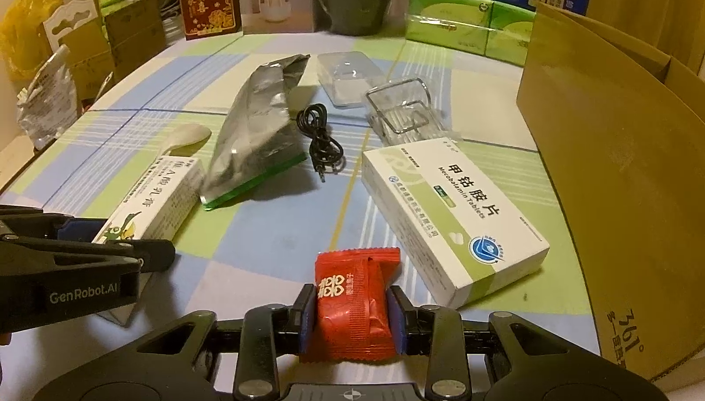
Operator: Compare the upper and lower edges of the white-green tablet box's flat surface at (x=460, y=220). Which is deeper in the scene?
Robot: Upper
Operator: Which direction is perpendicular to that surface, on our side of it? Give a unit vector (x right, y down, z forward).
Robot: x=0.01, y=-0.74, z=-0.68
